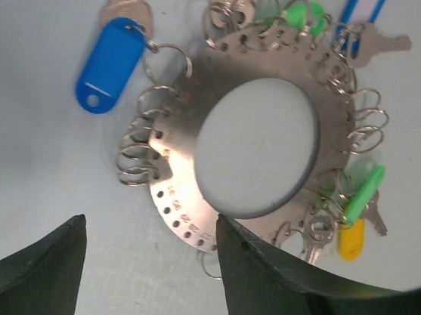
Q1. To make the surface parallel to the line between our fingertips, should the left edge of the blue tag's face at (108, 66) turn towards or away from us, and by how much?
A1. Turn it away from us by 12°

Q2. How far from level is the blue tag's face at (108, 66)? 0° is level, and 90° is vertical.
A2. 3°

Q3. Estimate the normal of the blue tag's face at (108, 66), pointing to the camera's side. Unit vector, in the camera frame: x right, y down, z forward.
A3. (0.36, 0.26, -0.89)

